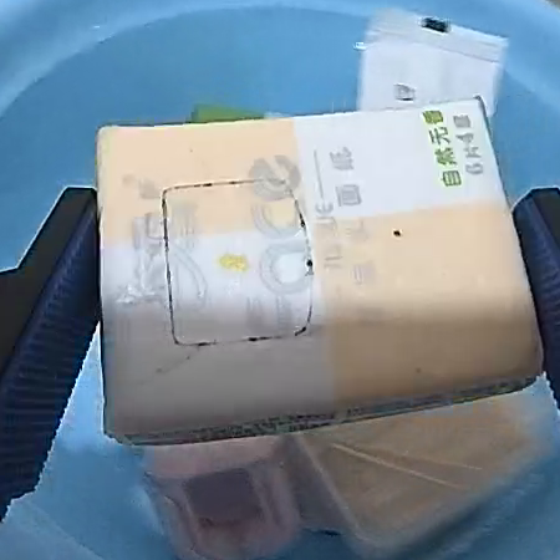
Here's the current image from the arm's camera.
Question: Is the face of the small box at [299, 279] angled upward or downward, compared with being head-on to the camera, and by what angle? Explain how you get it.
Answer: Normal (right, down, forward): [0.03, -0.27, -0.96]
Result: Upward by 16 deg

